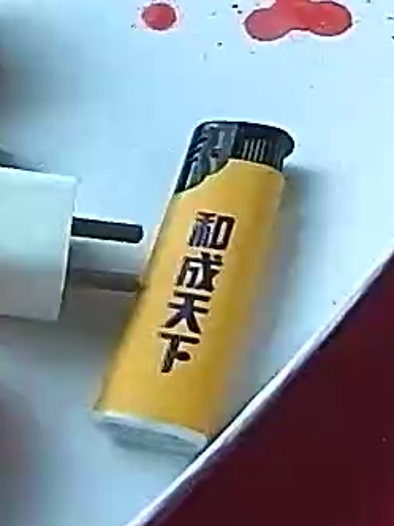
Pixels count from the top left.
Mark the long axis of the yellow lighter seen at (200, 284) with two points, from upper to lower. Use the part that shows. (245, 118) and (150, 447)
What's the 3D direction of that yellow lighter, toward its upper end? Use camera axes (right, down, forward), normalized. (0.23, -0.84, 0.49)
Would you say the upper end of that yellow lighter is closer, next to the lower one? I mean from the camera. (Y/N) N
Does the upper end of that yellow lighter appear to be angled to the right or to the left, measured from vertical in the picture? right
